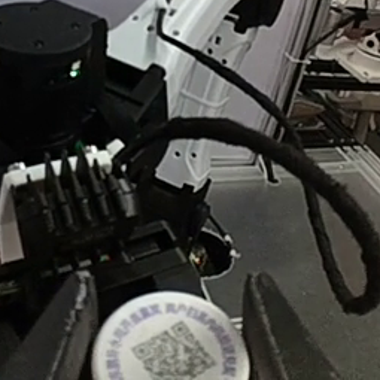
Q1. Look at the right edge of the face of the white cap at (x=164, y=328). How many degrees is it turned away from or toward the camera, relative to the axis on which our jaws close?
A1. 4° away

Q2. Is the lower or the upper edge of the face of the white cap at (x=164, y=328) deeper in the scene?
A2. upper

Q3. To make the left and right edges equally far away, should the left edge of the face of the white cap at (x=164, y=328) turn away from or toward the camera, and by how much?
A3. turn it 4° away from the camera

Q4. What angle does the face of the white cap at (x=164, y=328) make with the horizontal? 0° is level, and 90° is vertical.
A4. 25°

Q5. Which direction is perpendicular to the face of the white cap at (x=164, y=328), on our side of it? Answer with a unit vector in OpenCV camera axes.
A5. (0.10, -0.46, -0.88)

